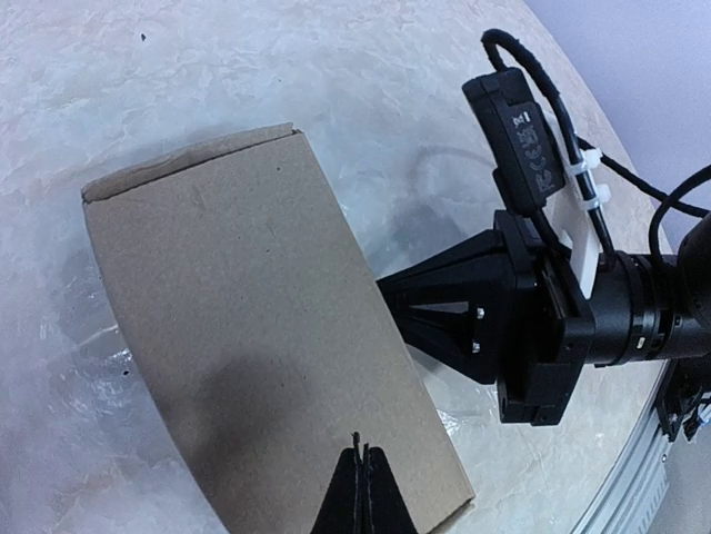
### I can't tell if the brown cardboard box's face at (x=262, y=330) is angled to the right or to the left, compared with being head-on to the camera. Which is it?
Right

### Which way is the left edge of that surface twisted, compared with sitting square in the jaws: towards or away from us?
Towards

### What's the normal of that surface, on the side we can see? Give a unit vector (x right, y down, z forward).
(0.38, -0.25, -0.89)

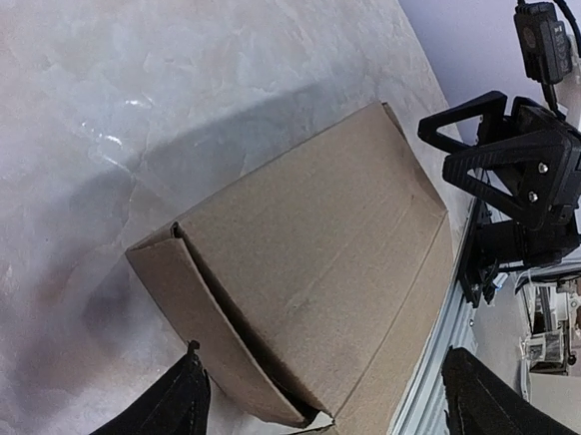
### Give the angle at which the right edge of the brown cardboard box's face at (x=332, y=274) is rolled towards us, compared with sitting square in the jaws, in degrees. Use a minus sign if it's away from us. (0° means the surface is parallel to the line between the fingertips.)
-44

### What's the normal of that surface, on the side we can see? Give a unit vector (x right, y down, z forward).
(0.63, -0.29, -0.72)

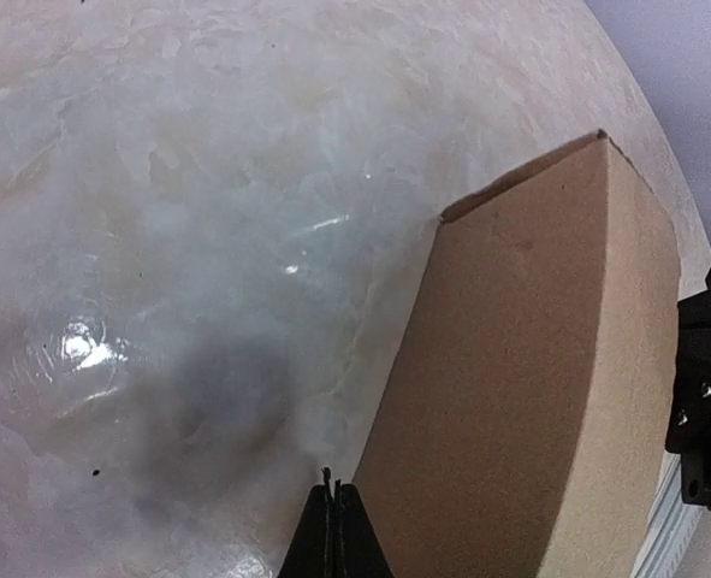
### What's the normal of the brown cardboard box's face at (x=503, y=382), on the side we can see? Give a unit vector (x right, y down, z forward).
(-0.82, -0.45, -0.35)

